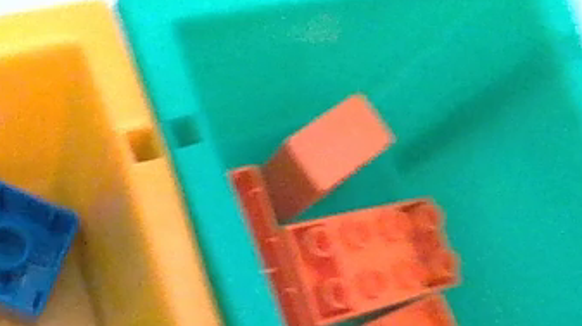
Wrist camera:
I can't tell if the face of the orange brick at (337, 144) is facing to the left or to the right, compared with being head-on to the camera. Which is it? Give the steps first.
Normal (right, down, forward): (0.38, -0.41, -0.83)
Result: To the right.
